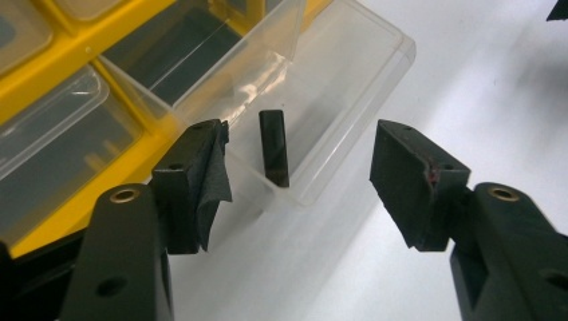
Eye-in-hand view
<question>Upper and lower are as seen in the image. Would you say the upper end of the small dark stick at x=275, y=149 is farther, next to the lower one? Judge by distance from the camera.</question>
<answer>Yes</answer>
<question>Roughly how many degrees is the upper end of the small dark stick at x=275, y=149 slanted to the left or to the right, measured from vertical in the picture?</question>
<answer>6° to the left</answer>
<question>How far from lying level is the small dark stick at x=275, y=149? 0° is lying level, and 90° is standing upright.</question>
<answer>5°</answer>
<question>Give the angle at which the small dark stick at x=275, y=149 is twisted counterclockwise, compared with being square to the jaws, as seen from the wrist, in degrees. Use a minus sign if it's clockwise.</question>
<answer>8</answer>
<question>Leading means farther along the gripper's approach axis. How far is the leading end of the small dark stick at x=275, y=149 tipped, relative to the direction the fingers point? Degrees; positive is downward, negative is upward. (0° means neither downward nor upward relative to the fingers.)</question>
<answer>-58</answer>
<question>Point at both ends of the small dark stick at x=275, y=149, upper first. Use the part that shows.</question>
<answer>x=270, y=110 and x=279, y=187</answer>
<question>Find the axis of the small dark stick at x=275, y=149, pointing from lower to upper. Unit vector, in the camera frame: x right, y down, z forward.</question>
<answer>(-0.11, -0.96, 0.25)</answer>
